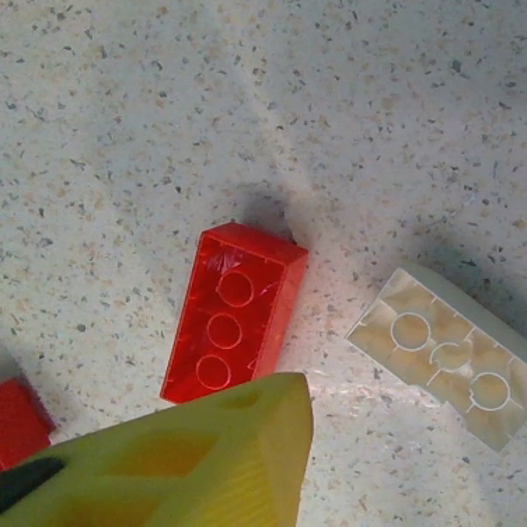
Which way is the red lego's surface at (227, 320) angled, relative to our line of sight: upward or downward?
downward
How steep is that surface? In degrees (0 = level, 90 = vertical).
1°
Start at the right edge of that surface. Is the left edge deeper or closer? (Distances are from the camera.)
deeper
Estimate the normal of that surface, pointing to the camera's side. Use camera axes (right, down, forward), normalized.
[-0.44, 0.23, -0.87]
